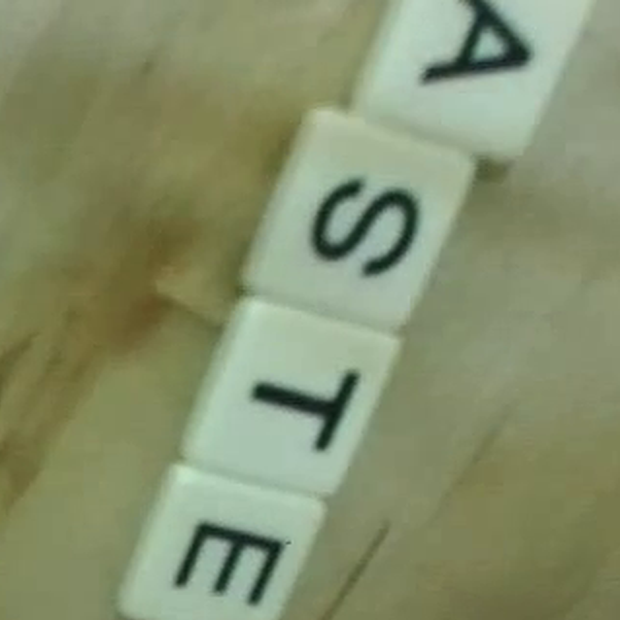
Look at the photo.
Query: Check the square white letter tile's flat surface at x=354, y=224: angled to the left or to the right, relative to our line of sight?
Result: right
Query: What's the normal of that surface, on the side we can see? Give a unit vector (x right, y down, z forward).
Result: x=0.45, y=0.17, z=-0.88
